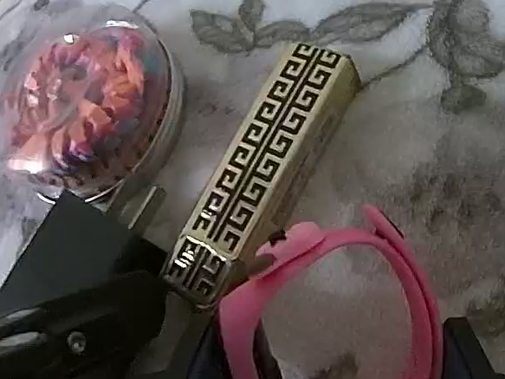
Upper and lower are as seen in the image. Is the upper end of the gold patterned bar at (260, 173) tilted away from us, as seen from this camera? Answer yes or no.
Yes

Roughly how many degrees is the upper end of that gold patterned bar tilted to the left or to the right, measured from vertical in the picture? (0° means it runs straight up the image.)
Right by 31°

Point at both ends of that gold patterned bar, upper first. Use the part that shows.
(337, 50) and (186, 298)

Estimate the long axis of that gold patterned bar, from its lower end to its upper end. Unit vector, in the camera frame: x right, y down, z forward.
(0.52, -0.85, 0.11)

